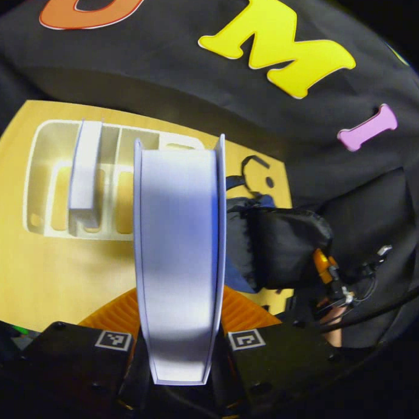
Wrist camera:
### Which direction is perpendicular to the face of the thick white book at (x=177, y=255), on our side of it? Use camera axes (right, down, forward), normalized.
x=0.21, y=-0.02, z=-0.98

